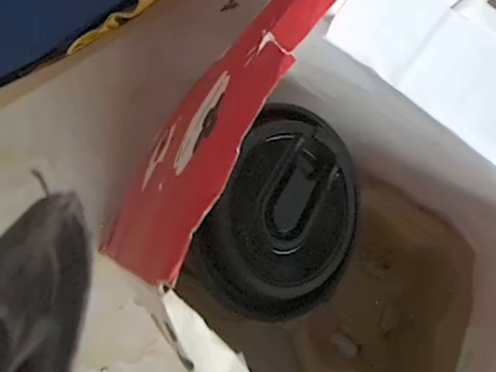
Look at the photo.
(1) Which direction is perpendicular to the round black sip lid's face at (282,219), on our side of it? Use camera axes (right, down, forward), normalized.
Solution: (0.27, 0.00, -0.96)
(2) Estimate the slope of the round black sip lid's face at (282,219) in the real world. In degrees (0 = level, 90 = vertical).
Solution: 3°
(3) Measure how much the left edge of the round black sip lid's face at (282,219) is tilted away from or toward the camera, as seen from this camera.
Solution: toward the camera by 18°
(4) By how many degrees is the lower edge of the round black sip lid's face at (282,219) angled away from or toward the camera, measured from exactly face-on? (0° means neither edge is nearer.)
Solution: away from the camera by 2°
